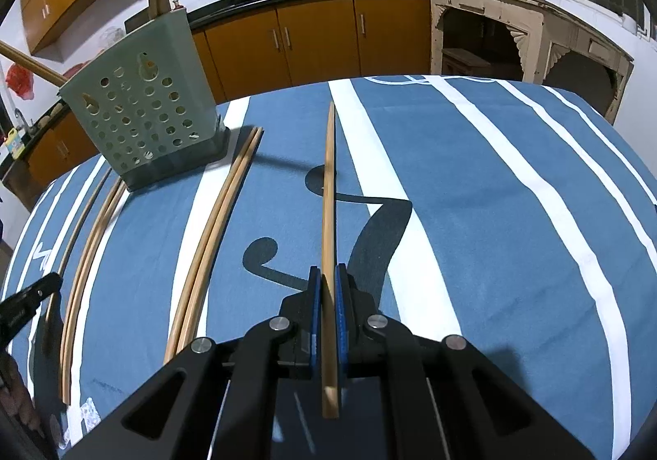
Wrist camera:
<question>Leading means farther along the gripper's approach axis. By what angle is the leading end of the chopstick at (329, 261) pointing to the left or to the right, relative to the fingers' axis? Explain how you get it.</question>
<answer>Ends: upper (330, 101); lower (327, 418)
Axis, lower to upper (right, down, forward): x=0.01, y=-0.80, z=0.60
Fingers: x=0.00, y=-0.33, z=0.94
Result: 1° to the right</answer>
